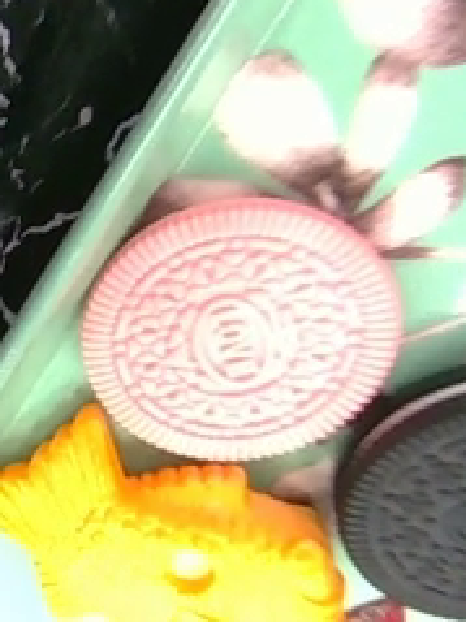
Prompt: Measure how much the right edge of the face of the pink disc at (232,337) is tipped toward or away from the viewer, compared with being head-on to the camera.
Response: 7° away

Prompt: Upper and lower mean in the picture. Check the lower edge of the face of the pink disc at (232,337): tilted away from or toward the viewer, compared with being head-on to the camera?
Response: Away

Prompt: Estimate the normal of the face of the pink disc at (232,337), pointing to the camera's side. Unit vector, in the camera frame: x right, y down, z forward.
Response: x=0.11, y=0.48, z=-0.87

